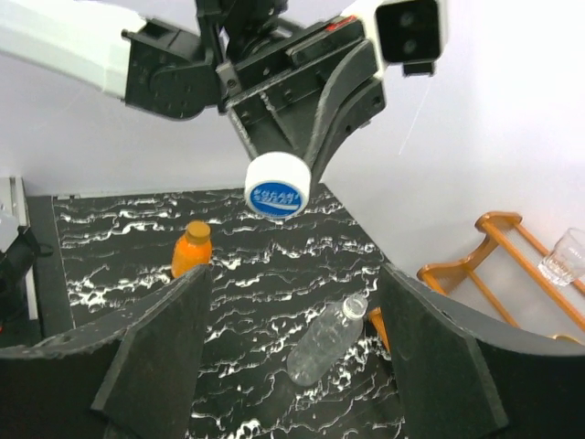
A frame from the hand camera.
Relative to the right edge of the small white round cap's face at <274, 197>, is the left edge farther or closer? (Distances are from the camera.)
farther
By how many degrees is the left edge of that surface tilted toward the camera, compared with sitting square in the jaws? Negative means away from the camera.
-5
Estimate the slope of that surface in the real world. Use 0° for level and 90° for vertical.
71°
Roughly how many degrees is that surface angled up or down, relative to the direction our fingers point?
8° down
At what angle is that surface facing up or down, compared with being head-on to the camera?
54° down
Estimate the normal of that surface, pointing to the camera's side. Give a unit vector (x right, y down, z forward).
[-0.09, 0.84, -0.53]
